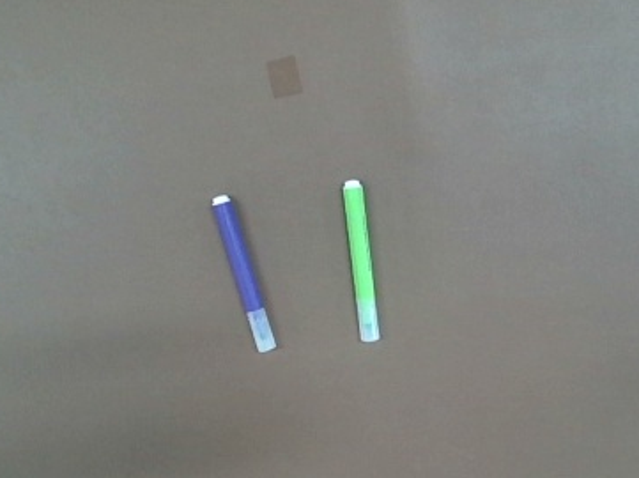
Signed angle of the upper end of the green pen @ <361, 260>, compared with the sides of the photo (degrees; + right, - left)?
-7

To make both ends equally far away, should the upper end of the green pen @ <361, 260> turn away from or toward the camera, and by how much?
Turn it 4 degrees away from the camera.

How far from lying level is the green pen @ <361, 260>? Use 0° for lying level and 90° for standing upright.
2 degrees.

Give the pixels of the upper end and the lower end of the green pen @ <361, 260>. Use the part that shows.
<351, 179> and <370, 341>

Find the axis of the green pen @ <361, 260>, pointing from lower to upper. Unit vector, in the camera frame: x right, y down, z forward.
x=-0.12, y=-0.99, z=-0.04

